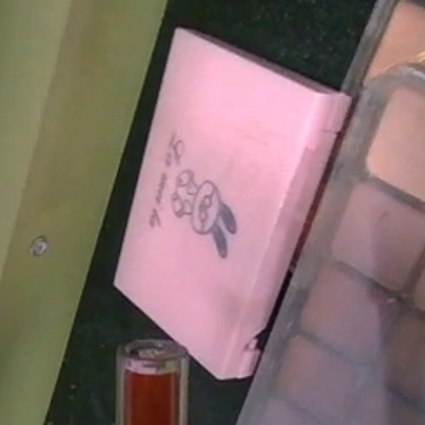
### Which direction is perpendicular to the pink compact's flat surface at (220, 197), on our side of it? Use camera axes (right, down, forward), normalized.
x=-0.71, y=0.04, z=-0.71

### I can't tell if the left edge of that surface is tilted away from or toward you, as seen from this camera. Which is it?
Away from me

